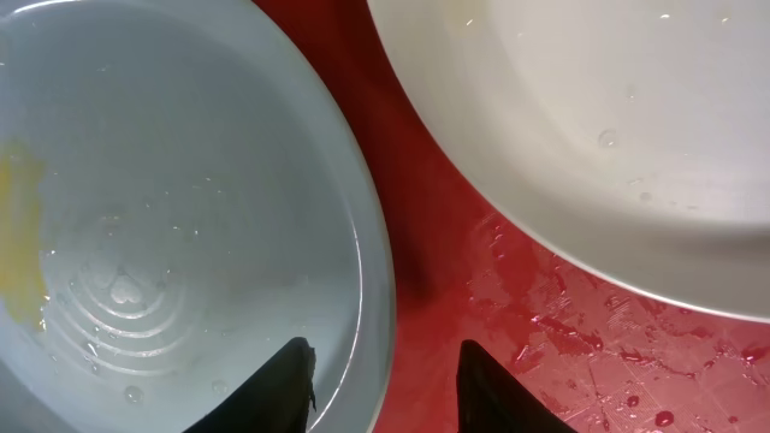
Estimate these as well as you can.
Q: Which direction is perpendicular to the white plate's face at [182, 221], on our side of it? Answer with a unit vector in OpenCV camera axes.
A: (-0.19, 0.20, -0.96)
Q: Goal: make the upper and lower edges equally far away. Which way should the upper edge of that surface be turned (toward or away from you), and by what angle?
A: Turn it away from me by 15 degrees
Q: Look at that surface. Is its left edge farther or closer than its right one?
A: Farther
